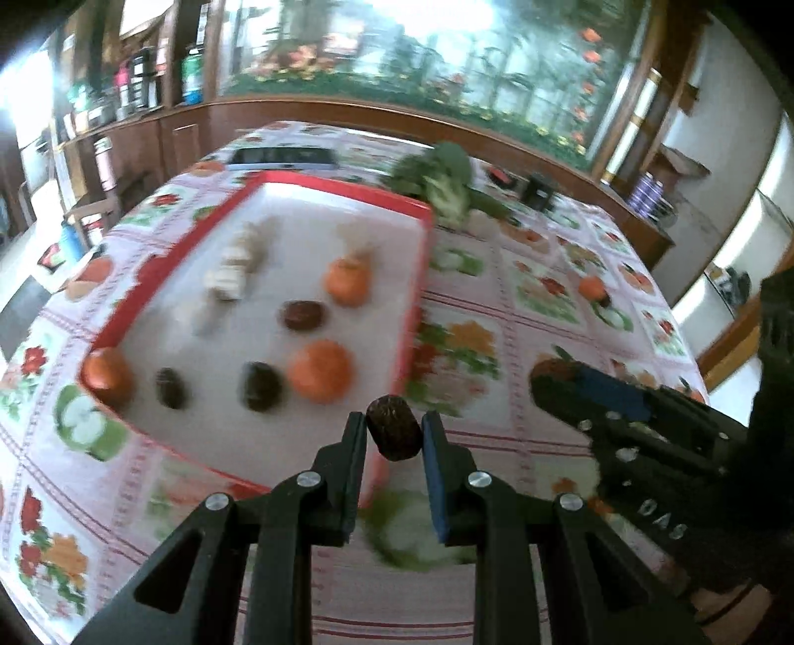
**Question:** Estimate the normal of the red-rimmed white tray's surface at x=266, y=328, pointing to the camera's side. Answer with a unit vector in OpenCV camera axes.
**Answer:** x=0.23, y=-0.64, z=-0.74

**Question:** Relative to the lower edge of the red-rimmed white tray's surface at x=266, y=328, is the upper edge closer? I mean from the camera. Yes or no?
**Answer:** No

